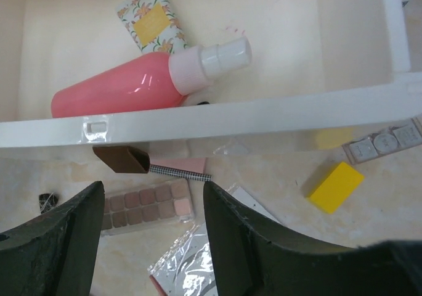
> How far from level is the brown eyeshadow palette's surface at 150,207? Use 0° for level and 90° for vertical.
1°
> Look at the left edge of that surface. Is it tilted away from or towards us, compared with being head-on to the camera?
away from us
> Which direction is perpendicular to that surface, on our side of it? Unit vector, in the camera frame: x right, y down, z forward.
(-0.08, -0.17, -0.98)
